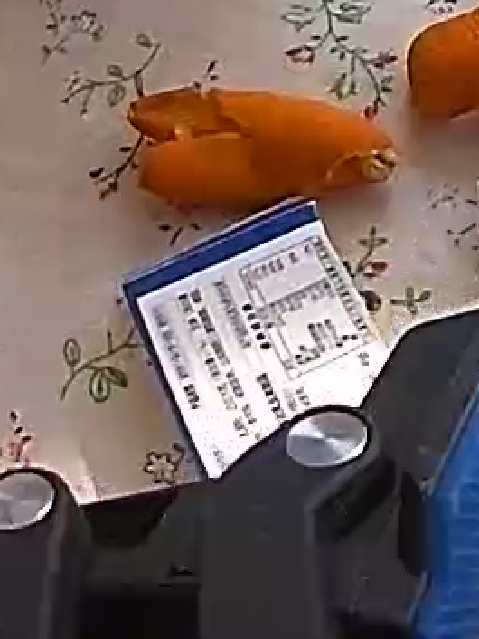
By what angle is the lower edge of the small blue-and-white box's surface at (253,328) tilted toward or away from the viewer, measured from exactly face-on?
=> toward by 30 degrees
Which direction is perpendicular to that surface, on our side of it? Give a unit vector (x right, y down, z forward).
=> x=-0.24, y=-0.49, z=-0.84
